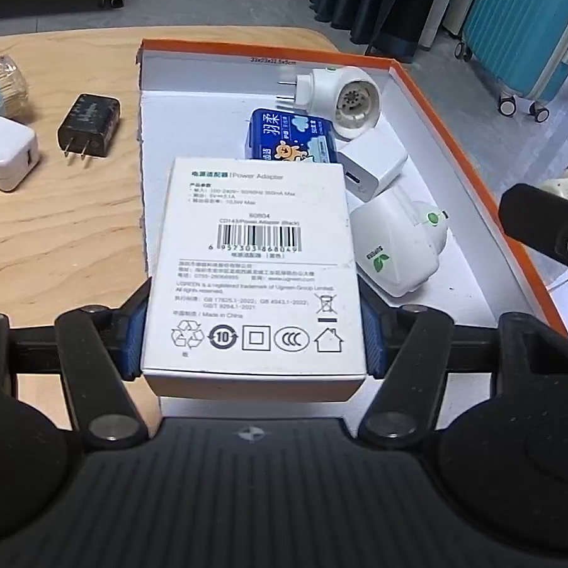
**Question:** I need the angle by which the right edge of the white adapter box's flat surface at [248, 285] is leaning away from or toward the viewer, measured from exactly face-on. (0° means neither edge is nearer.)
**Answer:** away by 2 degrees

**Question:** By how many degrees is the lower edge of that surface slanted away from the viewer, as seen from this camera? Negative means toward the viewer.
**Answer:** -30

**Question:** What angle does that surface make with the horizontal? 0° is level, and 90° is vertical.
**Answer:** 9 degrees

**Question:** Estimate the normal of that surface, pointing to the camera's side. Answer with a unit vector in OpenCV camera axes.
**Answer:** x=0.09, y=-0.50, z=-0.86

